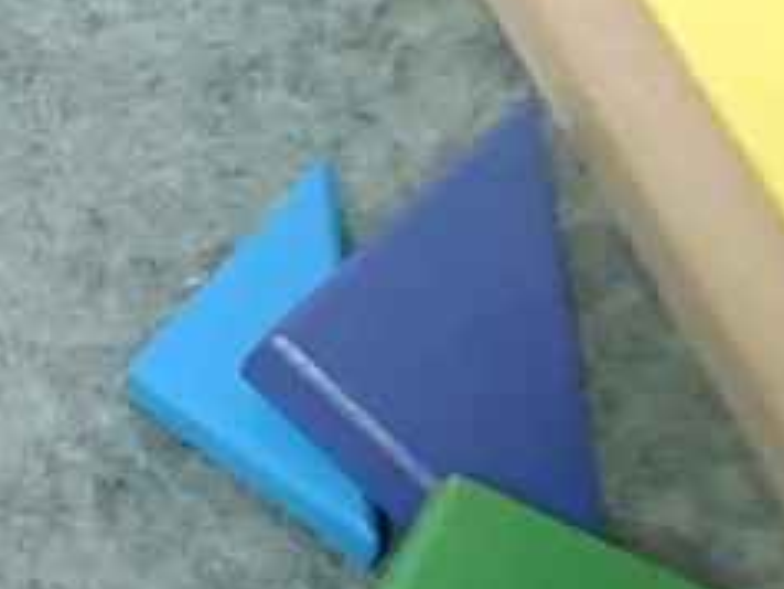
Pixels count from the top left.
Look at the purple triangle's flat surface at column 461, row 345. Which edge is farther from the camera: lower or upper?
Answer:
Upper.
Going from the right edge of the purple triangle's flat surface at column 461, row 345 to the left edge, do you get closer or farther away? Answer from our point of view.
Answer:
Closer.
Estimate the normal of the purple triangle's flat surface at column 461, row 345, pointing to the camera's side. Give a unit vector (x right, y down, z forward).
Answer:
(0.32, -0.52, -0.79)
